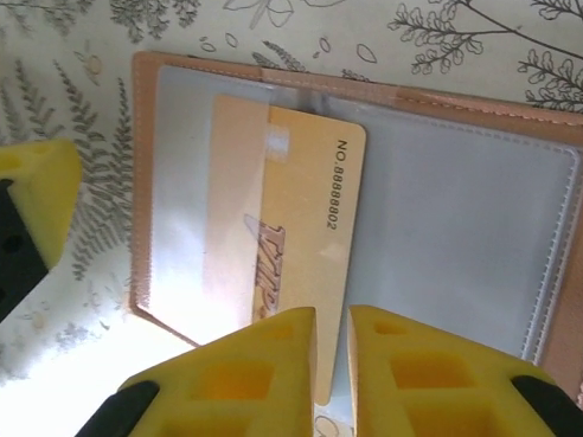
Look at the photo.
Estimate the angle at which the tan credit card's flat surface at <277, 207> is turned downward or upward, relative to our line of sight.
Down by 17°.
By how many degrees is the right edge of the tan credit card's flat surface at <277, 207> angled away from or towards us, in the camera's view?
Towards by 37°.
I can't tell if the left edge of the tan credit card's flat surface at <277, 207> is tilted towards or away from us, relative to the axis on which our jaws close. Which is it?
Away.
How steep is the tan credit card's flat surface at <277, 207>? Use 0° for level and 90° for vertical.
1°.
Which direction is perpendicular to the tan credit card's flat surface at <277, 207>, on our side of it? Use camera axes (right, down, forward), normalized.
[-0.56, 0.25, -0.79]
